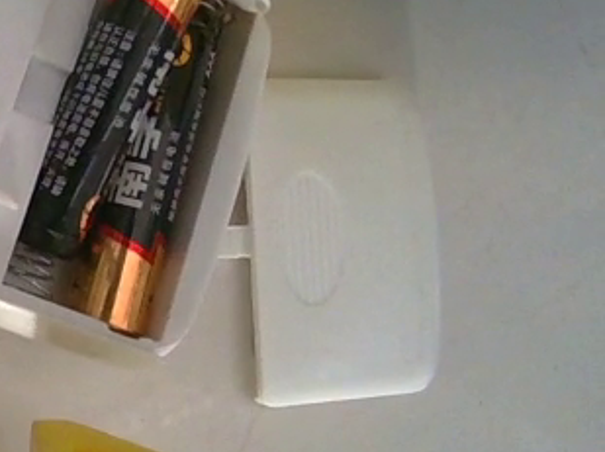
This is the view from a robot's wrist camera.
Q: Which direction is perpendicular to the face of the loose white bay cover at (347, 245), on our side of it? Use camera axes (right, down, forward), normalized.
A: (0.59, -0.02, -0.81)
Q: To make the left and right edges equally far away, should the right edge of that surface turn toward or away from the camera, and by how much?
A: turn it 39° toward the camera
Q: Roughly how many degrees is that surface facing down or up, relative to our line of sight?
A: 0°
